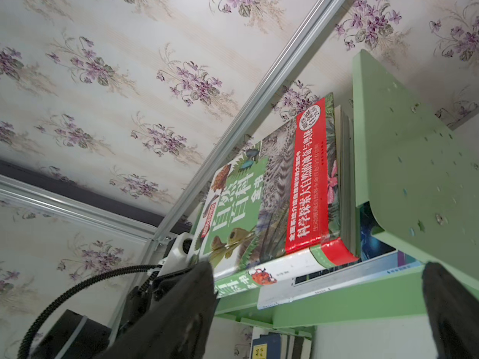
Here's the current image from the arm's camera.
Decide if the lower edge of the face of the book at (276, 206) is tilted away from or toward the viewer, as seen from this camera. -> Toward.
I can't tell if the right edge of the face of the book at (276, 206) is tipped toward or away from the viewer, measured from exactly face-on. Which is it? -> Toward.
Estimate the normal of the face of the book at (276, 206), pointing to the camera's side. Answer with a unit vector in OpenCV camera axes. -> x=-0.78, y=-0.46, z=-0.42
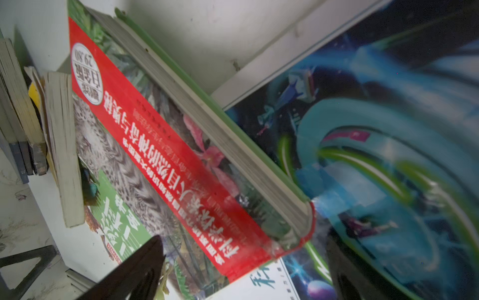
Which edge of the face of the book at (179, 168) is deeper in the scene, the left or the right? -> Left.
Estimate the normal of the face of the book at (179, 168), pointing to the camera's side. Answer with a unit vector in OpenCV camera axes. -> x=-0.45, y=0.29, z=-0.84
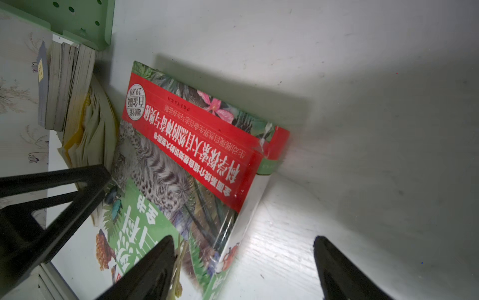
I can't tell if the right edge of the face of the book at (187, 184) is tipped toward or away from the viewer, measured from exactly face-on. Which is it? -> Toward.
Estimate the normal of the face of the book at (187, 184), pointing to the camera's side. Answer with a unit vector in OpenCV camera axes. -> x=-0.51, y=0.00, z=-0.86
